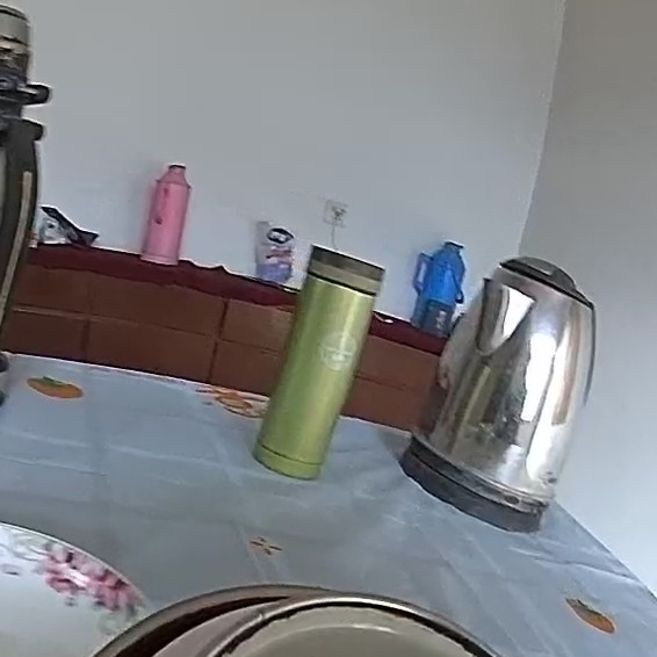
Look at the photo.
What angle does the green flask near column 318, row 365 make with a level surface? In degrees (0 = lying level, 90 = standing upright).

87°

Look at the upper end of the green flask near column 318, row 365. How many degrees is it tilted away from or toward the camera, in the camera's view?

toward the camera by 7°

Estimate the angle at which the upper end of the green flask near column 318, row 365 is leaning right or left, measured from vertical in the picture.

right by 17°

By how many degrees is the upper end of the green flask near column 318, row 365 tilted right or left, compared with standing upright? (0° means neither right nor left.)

right by 1°

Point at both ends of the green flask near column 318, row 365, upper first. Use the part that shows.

column 350, row 256 and column 283, row 474

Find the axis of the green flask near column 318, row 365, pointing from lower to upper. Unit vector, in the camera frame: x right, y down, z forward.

(0.30, -0.95, -0.07)

